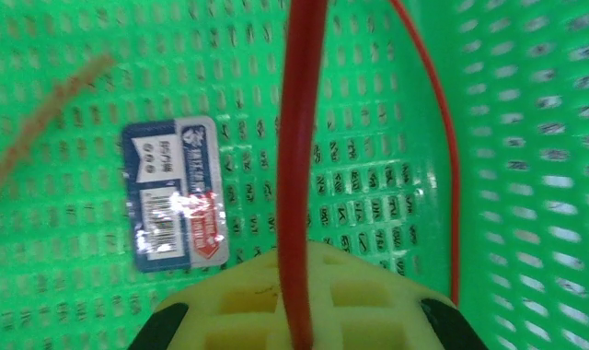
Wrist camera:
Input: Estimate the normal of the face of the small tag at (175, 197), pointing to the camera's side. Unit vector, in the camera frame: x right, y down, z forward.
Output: (0.03, 0.11, -0.99)
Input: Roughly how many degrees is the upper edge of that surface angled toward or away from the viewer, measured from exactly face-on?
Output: 10° toward
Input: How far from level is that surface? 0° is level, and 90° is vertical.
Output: 1°
